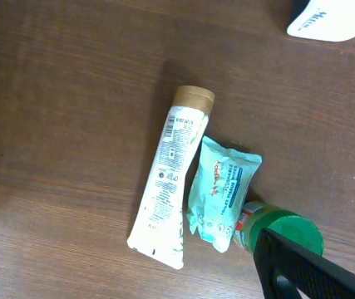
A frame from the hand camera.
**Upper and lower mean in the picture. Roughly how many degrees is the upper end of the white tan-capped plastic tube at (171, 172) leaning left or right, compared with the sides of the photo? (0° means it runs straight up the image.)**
right by 15°

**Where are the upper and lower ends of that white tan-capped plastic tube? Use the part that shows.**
(194, 86) and (147, 259)

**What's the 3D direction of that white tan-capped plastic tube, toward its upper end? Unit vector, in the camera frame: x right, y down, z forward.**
x=0.25, y=-0.97, z=-0.03

